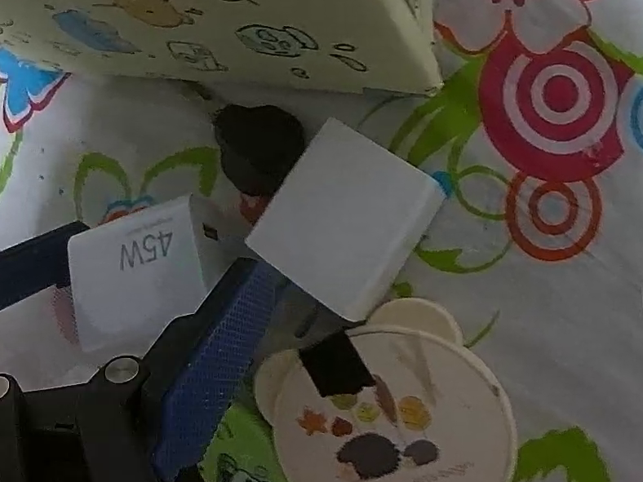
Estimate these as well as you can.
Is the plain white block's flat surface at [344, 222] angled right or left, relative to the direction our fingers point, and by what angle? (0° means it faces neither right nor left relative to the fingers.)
5 degrees left

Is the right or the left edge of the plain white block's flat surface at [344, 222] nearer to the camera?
right

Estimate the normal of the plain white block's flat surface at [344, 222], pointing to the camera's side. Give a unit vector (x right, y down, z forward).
[-0.33, -0.10, -0.94]

